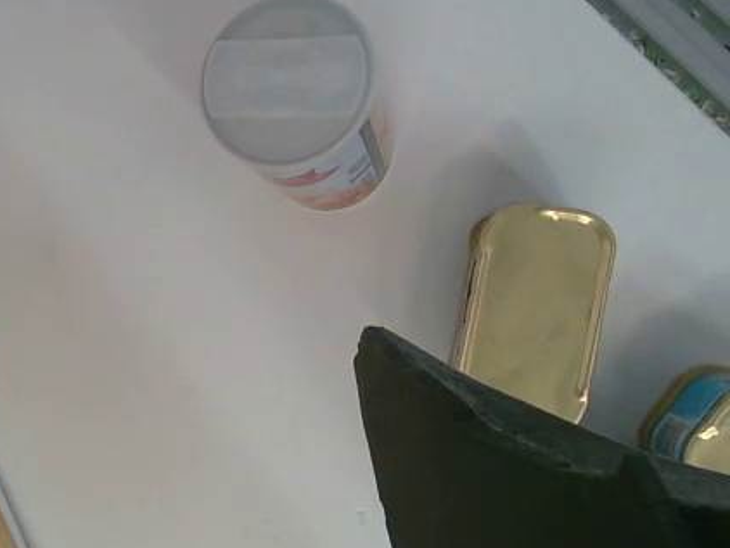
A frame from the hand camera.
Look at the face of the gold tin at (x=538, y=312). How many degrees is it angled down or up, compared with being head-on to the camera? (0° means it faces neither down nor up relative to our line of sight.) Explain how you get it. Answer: Normal (right, down, forward): [-0.09, -0.04, -1.00]
Result: 0 degrees.
